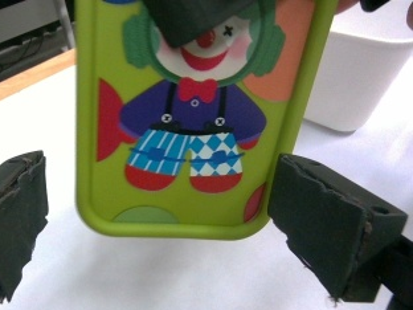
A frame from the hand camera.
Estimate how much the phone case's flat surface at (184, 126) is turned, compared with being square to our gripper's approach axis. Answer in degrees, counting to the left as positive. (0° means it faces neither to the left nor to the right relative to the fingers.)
-4

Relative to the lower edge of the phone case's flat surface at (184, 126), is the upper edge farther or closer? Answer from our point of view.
closer

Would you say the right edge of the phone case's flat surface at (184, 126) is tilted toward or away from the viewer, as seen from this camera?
away from the viewer

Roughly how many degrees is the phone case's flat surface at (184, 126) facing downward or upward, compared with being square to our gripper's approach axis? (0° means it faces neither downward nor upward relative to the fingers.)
4 degrees downward

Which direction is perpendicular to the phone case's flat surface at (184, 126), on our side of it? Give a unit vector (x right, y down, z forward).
x=0.29, y=0.36, z=-0.89

